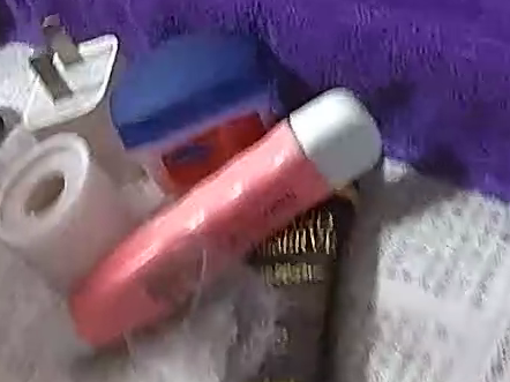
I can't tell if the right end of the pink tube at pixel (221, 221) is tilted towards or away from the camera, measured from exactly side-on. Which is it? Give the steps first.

Ends: right (369, 115); left (79, 335)
Axis, left to right (right, down, forward): (0.80, -0.57, -0.18)
Result: Towards the camera.

